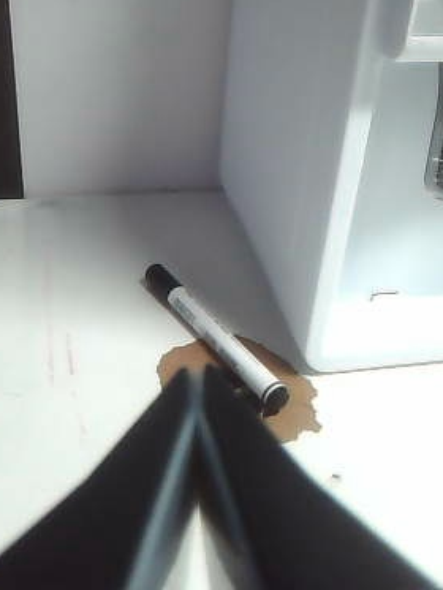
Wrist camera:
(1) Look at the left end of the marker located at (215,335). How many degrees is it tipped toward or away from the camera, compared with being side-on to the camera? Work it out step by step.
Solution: Ends: left (147,270); right (285,404)
Axis, right to left (right, down, forward): x=-0.59, y=-0.52, z=0.62
Result: away by 37 degrees
